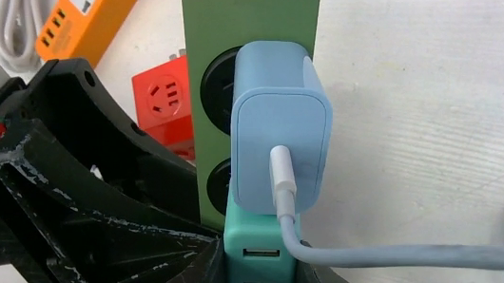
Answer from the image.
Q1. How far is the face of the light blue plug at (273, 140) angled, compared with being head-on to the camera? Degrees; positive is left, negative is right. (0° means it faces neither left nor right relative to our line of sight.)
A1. 0

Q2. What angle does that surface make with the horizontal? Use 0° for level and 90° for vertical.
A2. 35 deg

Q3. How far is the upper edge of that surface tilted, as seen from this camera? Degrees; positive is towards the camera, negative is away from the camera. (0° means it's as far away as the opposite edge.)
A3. 20

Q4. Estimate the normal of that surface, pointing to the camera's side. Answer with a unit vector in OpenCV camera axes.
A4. (-0.06, 0.34, -0.94)

